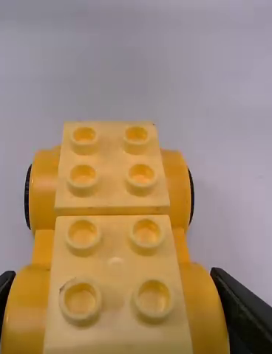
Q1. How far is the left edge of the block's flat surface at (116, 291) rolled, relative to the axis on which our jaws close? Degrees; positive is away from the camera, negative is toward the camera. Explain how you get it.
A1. Normal (right, down, forward): [0.08, -0.62, -0.78]
Line between the fingertips: [1.00, -0.01, 0.07]
Result: -2

